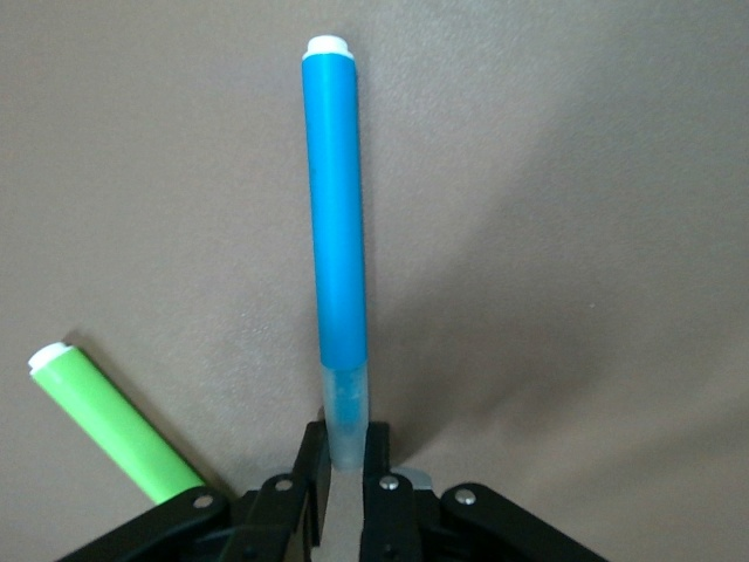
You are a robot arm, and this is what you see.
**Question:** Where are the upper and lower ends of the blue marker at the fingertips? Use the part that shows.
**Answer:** 328,35 and 348,469

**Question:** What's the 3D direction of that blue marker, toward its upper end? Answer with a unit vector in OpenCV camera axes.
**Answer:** [-0.03, -0.98, -0.20]

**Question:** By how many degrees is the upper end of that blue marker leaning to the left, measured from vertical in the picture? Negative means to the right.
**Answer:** 3

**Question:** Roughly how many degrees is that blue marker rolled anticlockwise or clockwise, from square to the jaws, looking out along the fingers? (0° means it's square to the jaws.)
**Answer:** Anticlockwise by 1°

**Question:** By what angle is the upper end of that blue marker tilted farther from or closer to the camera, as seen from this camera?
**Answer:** Closer by 10°

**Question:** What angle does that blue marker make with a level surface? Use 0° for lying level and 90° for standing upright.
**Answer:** 2°

